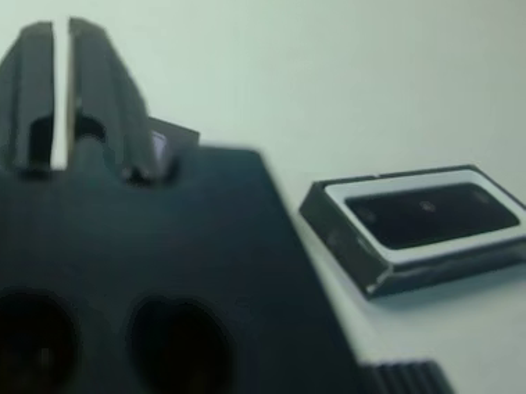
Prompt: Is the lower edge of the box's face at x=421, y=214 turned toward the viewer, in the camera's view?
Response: yes

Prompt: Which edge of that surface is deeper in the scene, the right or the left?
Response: right

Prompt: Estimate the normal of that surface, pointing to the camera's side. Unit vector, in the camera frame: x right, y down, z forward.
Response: x=0.33, y=-0.69, z=-0.64

